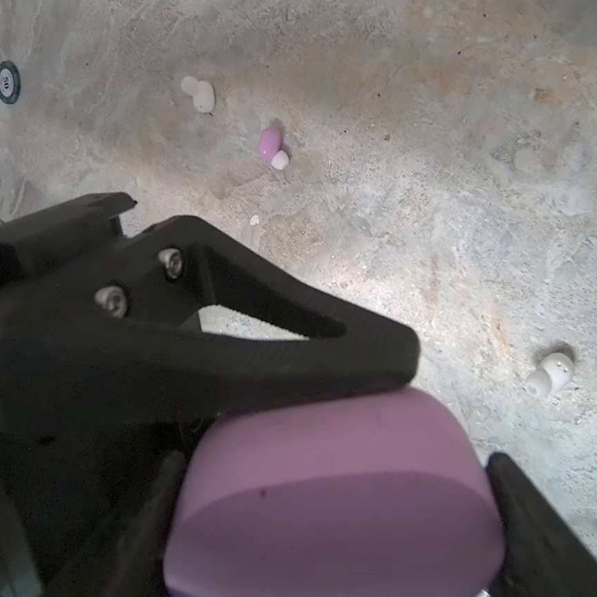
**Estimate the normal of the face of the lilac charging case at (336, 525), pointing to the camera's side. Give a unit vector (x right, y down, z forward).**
[-0.04, 0.42, -0.91]

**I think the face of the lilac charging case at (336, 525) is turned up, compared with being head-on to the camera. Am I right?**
no

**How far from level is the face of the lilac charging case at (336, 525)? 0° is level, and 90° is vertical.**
31°

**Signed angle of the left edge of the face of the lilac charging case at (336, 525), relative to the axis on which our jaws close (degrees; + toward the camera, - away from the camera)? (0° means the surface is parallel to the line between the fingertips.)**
0

